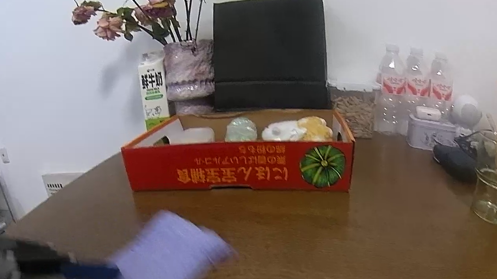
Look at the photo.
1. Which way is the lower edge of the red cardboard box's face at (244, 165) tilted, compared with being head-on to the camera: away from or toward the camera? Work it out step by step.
Normal (right, down, forward): x=-0.16, y=0.32, z=-0.93
Result: Away
